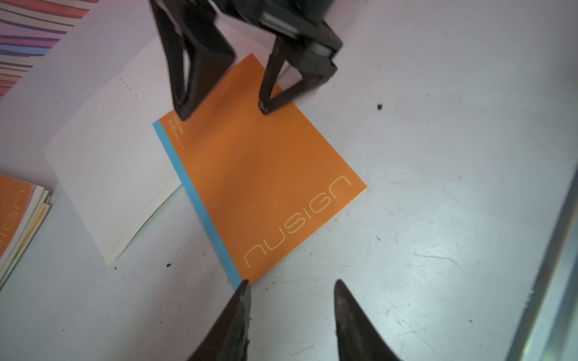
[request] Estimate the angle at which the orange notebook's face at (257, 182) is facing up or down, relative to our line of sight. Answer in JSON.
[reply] {"direction": "up", "degrees": 17}
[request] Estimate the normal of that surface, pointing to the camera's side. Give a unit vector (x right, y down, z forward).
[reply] x=-0.15, y=-0.28, z=-0.95
